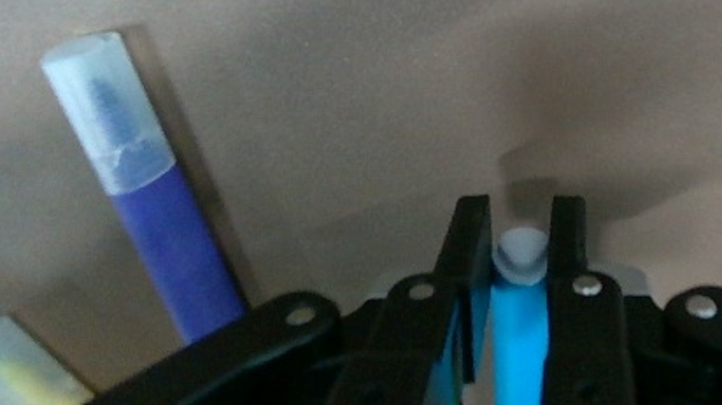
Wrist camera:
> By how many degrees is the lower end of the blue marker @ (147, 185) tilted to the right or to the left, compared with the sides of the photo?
Right by 25 degrees
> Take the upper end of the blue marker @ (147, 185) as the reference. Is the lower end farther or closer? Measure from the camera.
Farther
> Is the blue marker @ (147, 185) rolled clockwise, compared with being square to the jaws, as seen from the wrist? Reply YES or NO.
NO
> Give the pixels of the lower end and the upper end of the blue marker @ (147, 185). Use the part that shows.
(215, 331) and (80, 38)
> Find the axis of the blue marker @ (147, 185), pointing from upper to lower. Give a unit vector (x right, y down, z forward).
(0.32, 0.81, 0.49)
